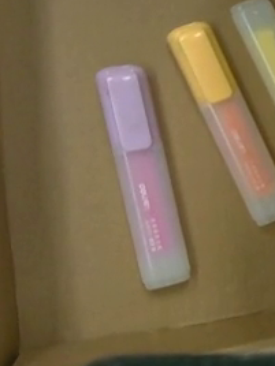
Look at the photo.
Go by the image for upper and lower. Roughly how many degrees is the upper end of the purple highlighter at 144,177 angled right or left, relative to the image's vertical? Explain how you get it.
Ends: upper 120,66; lower 167,286
Result: 12° left

